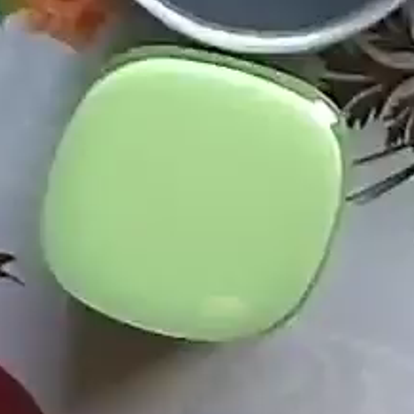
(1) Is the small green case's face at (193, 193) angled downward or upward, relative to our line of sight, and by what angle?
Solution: Down by 3°.
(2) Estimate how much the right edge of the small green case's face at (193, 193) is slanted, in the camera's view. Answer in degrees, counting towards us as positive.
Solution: 2
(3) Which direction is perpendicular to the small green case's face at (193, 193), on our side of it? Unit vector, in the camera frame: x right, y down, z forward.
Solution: [-0.03, 0.07, -1.00]
